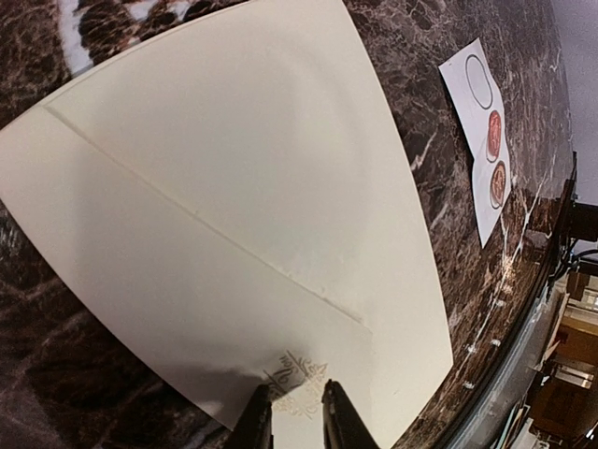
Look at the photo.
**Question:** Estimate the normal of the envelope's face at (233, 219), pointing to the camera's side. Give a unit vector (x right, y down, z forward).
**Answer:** [0.59, 0.15, -0.80]

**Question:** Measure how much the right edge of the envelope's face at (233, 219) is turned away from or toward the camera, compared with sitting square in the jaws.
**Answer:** 35 degrees away

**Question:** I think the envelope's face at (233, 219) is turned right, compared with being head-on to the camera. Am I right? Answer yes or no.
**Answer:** yes

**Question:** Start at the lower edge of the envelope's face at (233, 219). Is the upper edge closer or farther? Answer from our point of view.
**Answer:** closer

